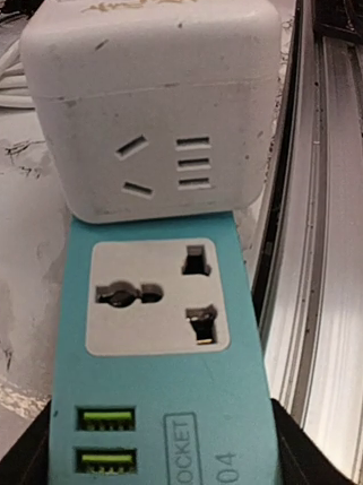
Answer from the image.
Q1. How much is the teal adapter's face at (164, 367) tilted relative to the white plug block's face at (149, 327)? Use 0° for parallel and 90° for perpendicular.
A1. 1°

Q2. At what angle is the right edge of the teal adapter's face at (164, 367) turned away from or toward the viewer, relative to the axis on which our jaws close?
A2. toward by 1°

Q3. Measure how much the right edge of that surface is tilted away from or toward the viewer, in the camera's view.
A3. toward by 2°

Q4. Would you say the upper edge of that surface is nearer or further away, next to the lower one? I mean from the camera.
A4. further away

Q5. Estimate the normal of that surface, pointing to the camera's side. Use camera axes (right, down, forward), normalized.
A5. [0.01, -0.63, -0.78]

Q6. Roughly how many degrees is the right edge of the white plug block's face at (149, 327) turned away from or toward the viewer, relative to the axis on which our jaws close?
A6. 0°

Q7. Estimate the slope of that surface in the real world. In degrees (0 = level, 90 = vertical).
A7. 3°

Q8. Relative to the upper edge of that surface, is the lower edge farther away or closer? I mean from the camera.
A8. closer

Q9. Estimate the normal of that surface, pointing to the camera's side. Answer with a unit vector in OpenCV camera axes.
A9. [0.02, -0.63, -0.78]

